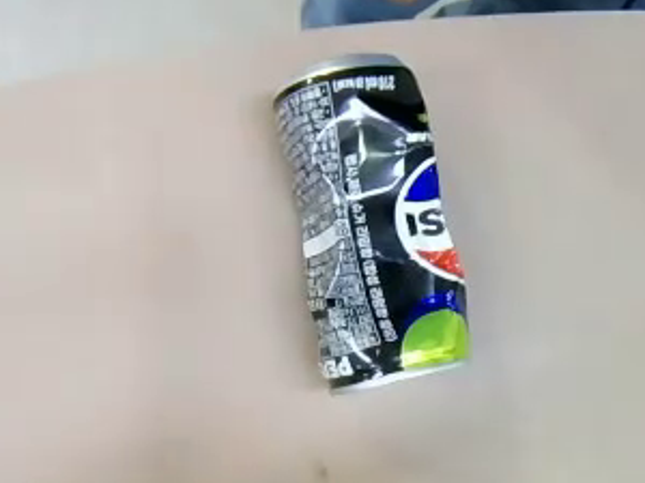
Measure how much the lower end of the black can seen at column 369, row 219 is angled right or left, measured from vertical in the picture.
11° right.
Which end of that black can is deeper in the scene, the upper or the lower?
The upper end.
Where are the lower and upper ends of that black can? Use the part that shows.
column 403, row 378 and column 339, row 58
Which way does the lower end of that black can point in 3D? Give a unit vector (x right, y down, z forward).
x=0.19, y=0.96, z=-0.19
